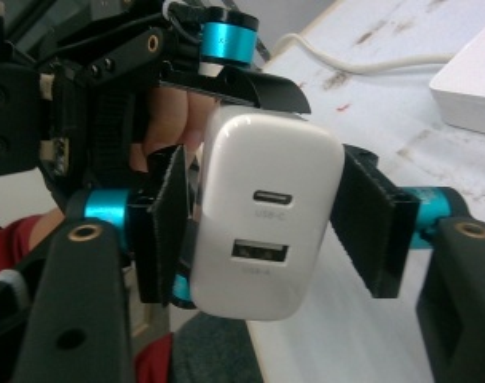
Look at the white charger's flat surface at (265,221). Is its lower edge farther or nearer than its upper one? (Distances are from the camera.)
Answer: farther
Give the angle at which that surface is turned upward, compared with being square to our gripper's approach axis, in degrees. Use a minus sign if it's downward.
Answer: 2
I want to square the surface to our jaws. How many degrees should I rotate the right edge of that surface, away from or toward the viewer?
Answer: turn it toward the viewer by 2°
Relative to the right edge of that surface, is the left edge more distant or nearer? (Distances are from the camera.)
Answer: nearer
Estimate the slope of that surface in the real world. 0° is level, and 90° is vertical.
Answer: 75°
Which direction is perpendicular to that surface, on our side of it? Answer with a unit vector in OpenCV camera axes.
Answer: (0.08, 0.28, -0.96)
